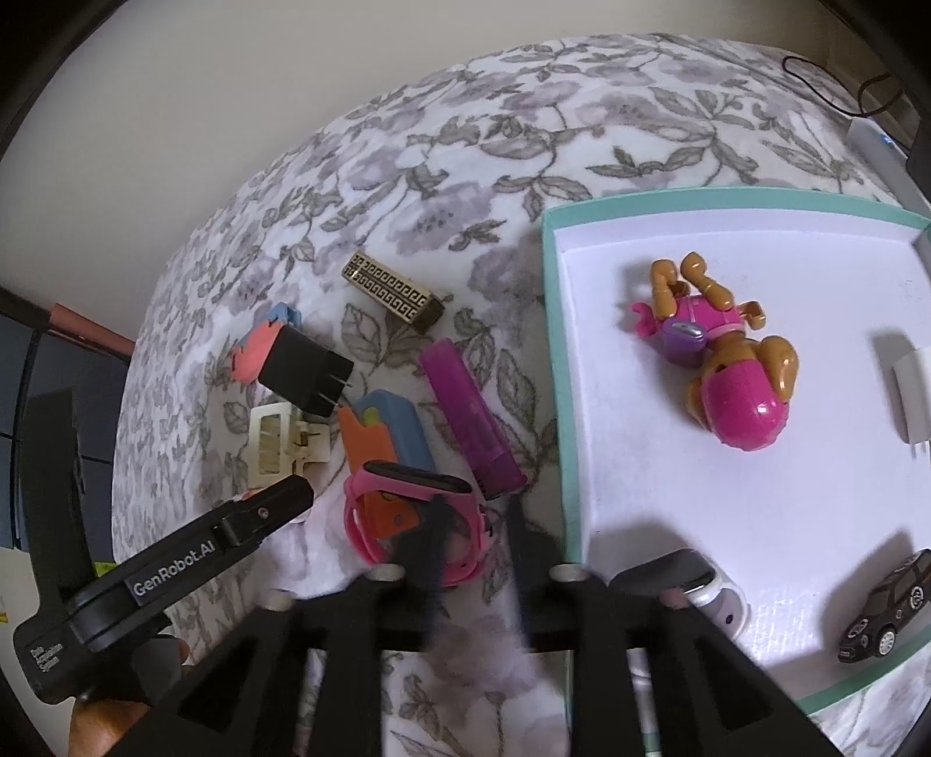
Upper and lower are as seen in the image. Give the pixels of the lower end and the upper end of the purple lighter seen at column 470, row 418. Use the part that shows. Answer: column 507, row 494 and column 433, row 342
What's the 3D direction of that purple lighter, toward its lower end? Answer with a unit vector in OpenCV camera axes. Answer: (0.41, 0.79, -0.46)
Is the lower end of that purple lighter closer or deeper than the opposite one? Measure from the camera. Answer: Closer.
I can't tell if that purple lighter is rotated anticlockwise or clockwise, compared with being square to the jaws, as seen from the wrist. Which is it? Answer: Anticlockwise.
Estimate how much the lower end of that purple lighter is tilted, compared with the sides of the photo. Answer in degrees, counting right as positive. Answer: 26
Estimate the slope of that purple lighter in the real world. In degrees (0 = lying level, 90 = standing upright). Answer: 0 degrees.
